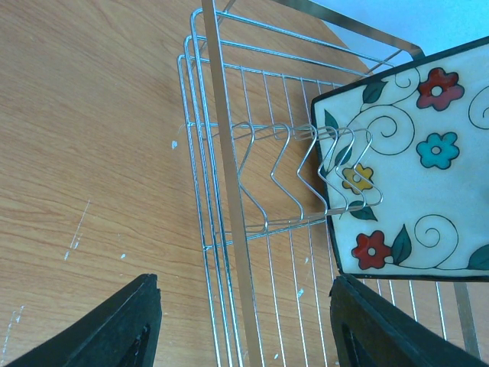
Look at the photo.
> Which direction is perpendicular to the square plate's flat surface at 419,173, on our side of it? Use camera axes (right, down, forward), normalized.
x=-0.60, y=0.04, z=-0.80
